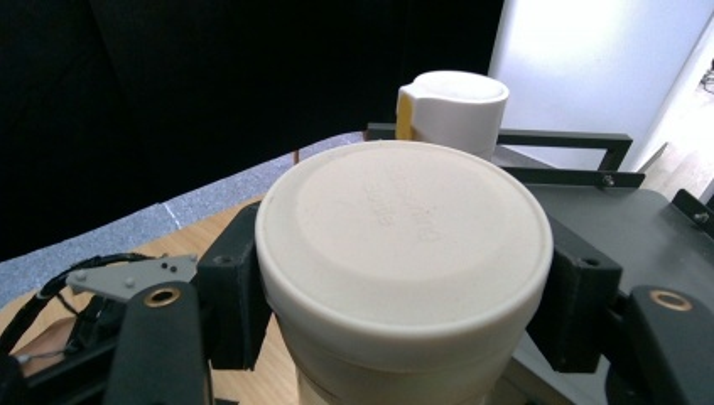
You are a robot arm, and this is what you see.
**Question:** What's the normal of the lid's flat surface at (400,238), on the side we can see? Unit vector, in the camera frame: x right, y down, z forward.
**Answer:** x=0.01, y=-0.76, z=-0.65

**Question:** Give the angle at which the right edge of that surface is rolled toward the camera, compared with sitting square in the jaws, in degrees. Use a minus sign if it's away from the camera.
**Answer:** 0

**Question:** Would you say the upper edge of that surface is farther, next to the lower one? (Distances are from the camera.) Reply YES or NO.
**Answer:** YES

